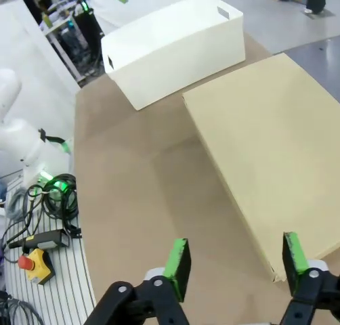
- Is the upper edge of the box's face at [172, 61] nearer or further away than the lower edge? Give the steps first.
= Normal (right, down, forward): [0.34, 0.77, -0.54]
Result: Nearer
